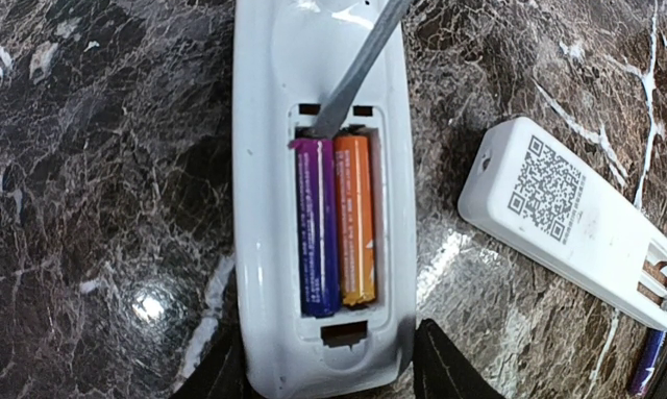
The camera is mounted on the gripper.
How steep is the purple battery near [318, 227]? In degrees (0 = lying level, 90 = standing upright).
1°.
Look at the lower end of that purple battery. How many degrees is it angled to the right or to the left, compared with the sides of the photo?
Right by 2°.
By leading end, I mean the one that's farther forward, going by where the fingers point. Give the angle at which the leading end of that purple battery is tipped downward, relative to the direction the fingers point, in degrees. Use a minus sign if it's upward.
-58
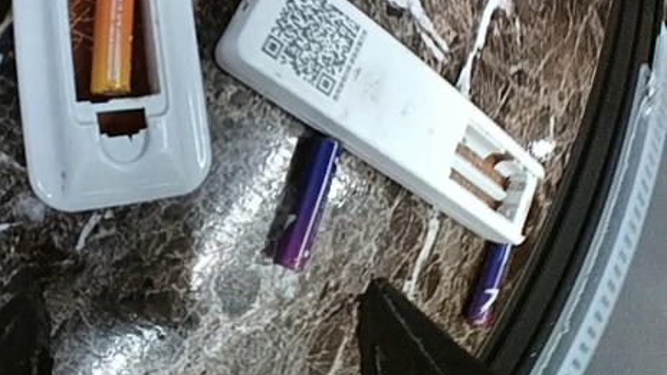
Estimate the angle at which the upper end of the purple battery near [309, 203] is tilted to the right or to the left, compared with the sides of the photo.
Right by 17°.
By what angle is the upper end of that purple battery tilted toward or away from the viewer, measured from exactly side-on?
0°.
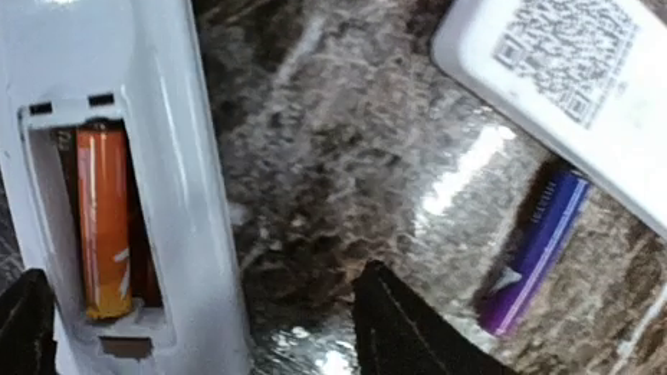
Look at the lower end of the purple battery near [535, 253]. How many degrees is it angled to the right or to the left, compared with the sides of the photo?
Left by 29°.
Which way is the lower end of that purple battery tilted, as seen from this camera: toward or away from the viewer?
Away.
